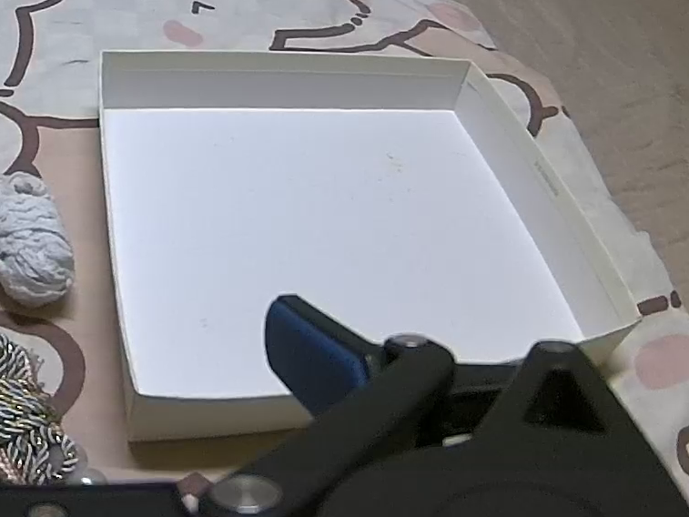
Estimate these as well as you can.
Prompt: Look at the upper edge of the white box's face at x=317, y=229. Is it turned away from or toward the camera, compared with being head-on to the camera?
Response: away from the camera

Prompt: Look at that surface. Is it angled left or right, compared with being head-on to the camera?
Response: right

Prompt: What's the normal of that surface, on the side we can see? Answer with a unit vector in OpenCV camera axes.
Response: (0.31, -0.63, -0.71)

